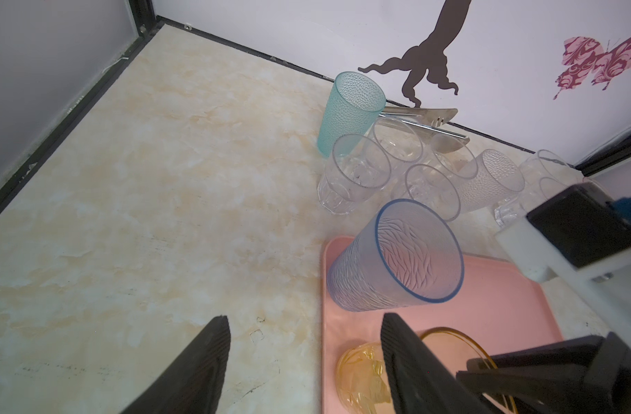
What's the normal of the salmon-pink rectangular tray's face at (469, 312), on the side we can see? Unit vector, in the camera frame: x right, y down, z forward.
x=0.31, y=-0.46, z=-0.83
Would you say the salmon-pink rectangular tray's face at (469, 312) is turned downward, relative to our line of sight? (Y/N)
N
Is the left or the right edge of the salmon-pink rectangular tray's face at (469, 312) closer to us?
Left.
